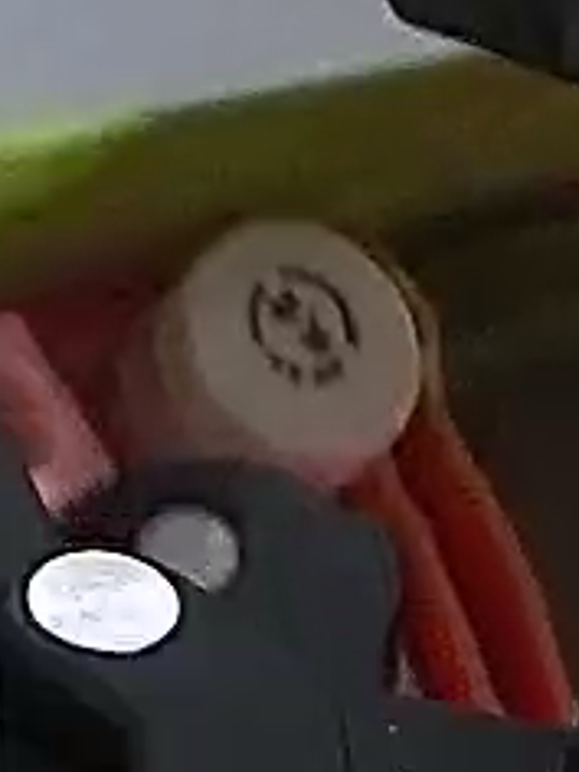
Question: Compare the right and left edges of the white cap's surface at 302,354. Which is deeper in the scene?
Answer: The right edge

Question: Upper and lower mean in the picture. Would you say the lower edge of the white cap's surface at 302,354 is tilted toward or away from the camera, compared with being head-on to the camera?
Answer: Toward the camera

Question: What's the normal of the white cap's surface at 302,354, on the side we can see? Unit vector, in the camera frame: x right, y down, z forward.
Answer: (0.48, -0.41, -0.78)

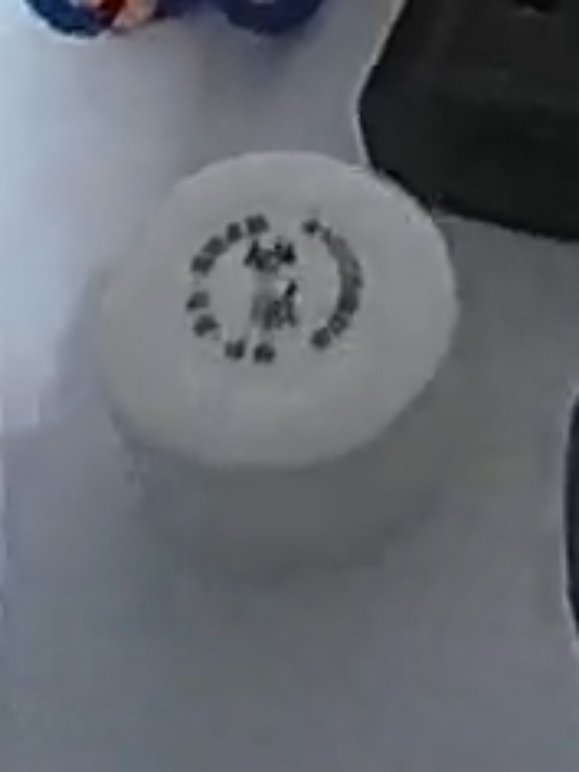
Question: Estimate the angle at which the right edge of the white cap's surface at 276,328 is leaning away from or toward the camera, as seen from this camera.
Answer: Toward the camera by 7 deg

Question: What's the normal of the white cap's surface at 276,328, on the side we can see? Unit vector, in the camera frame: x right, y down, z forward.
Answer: (-0.10, -0.36, -0.93)

